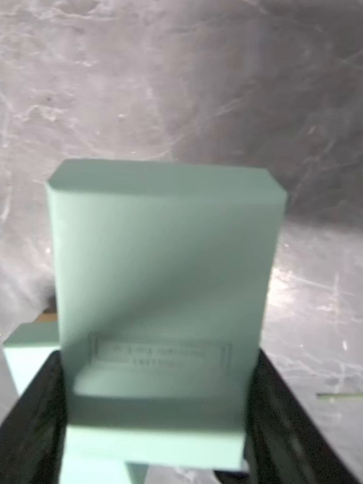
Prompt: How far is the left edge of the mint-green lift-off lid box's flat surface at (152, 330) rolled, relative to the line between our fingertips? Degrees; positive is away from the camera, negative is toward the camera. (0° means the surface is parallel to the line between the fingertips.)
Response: 2

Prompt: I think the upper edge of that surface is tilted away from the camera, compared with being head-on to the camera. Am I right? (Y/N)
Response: N

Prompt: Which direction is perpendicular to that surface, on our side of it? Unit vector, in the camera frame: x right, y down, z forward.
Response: x=0.05, y=0.49, z=-0.87

